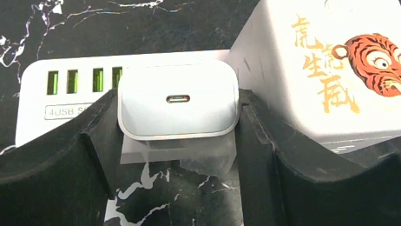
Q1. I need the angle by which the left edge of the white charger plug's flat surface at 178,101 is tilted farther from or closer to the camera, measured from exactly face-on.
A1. 0 degrees.

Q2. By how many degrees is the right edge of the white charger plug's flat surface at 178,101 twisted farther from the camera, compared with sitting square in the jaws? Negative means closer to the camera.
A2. 2

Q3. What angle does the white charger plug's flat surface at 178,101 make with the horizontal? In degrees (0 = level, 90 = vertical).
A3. 3 degrees.

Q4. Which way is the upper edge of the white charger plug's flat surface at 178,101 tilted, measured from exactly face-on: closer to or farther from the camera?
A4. Farther.

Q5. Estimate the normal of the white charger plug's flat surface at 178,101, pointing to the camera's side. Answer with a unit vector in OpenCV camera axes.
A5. [0.05, -0.20, -0.98]

